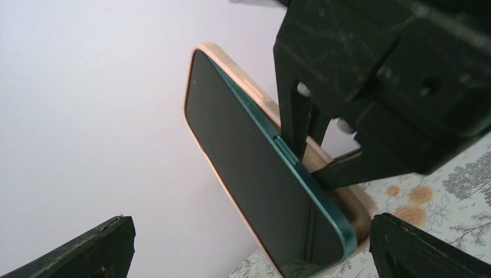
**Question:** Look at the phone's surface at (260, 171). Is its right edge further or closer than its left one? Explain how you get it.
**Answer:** Normal (right, down, forward): x=-0.82, y=0.26, z=-0.52
Result: closer

